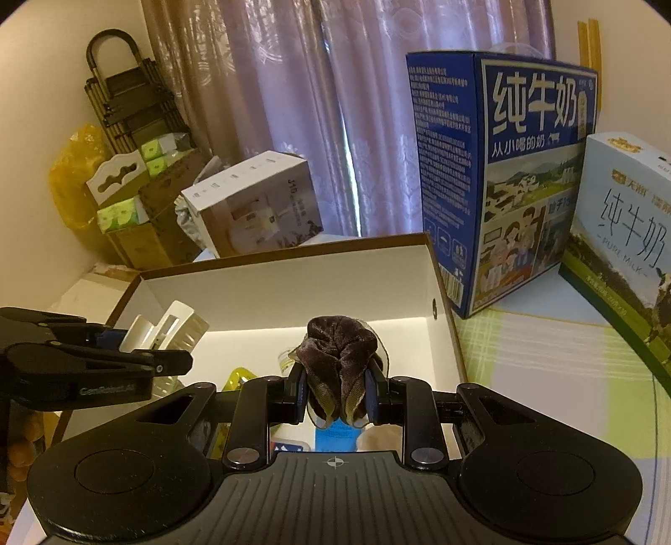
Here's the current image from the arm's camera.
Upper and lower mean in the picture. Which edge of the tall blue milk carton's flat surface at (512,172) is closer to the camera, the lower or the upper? The upper edge
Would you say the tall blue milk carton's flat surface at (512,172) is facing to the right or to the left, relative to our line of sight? To the right
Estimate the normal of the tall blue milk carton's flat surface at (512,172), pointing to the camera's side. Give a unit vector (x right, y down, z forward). (0.35, 0.54, -0.76)
